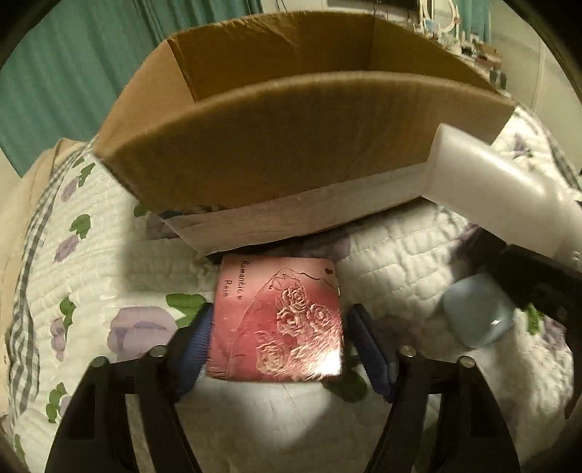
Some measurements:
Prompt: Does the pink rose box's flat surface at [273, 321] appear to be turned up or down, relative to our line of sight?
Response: up

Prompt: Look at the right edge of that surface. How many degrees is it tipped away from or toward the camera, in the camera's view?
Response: away by 2°

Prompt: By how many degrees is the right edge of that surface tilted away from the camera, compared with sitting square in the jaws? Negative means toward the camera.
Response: 3

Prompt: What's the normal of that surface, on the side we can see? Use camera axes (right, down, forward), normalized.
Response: (0.10, -0.61, -0.79)

